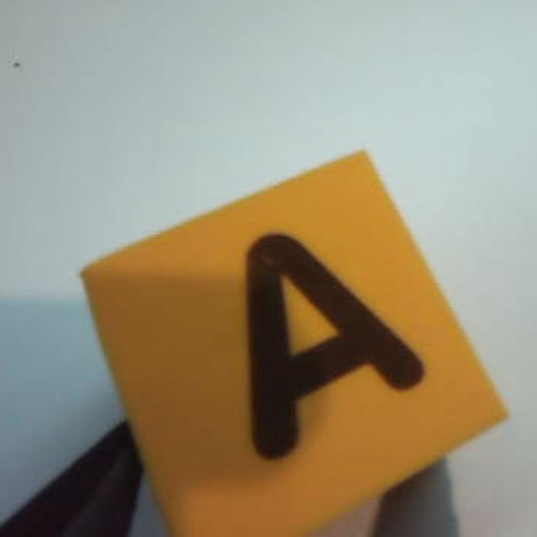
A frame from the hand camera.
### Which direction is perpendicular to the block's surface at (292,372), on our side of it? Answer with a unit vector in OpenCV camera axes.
[-0.05, -0.27, -0.96]

